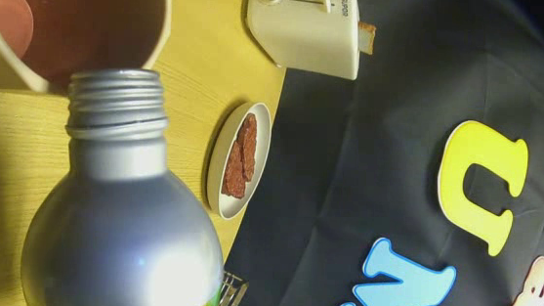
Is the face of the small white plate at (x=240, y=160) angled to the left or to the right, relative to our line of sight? Right
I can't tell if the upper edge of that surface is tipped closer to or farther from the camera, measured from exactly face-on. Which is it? Closer
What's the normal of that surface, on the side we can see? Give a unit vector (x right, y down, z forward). [0.95, 0.19, -0.23]
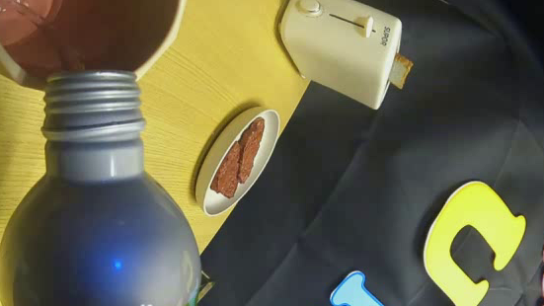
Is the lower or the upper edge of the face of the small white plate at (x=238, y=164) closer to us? Upper
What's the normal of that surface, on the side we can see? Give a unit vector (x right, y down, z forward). [0.87, 0.40, -0.28]
